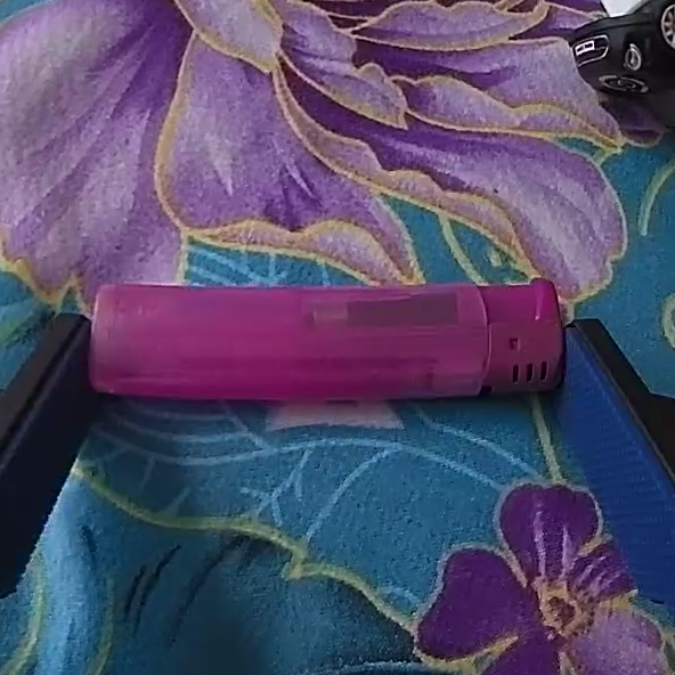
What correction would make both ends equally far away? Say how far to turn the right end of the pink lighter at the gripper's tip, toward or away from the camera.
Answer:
Turn it toward the camera by 4°
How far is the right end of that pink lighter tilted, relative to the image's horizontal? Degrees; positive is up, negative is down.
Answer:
1
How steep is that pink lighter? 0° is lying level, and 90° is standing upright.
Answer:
2°
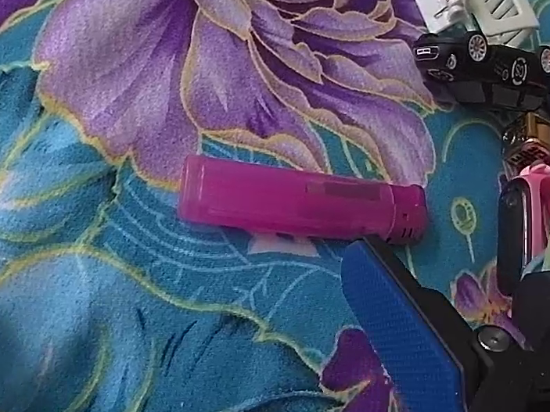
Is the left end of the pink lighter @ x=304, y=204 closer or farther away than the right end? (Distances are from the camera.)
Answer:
Closer
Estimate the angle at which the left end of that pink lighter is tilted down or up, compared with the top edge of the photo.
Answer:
Up by 9°
